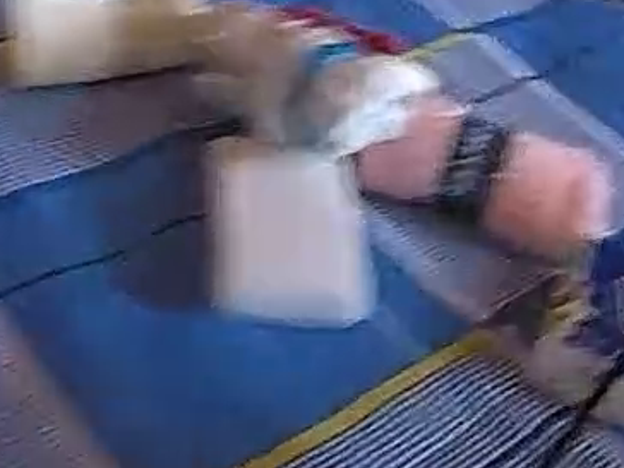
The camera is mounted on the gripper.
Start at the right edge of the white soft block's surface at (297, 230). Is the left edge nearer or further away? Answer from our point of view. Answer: nearer
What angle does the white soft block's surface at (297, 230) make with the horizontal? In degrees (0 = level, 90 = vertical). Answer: 6°
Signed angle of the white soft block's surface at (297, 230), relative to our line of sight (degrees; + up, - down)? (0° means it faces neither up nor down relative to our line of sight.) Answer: 48
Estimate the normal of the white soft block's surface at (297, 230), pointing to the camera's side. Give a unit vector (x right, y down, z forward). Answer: (0.31, -0.70, -0.64)
